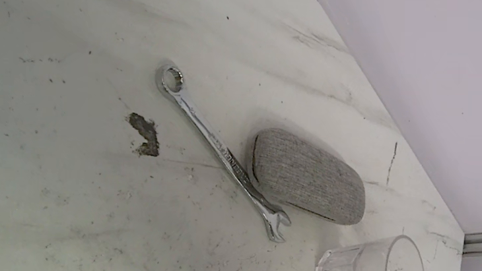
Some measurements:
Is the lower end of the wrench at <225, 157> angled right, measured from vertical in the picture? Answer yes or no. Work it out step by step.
Ends: lower <287, 237>; upper <157, 68>
Result: Yes
